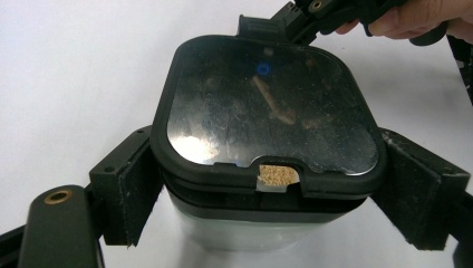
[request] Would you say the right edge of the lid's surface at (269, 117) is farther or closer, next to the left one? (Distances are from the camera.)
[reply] farther
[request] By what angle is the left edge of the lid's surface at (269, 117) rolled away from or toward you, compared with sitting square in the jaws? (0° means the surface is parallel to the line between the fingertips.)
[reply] 6 degrees toward
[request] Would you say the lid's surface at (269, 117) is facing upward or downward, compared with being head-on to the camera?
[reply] up
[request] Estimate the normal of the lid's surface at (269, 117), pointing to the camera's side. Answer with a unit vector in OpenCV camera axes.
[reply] (0.10, -0.55, -0.83)
